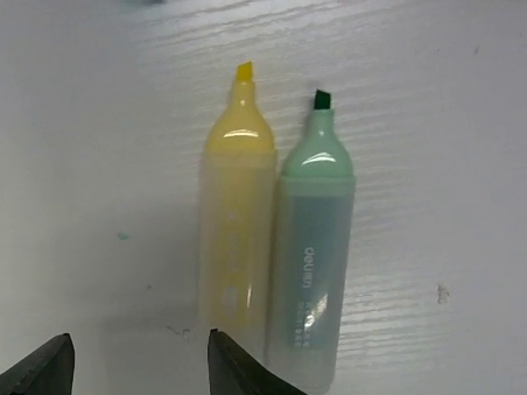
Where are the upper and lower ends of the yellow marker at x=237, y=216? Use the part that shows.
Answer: x=245, y=62 and x=229, y=358
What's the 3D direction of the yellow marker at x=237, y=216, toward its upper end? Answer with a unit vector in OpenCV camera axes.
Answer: [0.05, -0.98, -0.19]
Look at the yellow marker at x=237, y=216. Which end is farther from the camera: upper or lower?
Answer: The lower end.
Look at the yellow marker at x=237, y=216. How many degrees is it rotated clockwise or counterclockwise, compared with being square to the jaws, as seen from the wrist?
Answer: 0 degrees.
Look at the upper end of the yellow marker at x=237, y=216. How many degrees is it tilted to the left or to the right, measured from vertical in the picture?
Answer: To the right by 3 degrees.
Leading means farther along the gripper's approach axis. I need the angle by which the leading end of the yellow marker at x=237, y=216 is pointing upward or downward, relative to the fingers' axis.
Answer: Upward by 61 degrees.
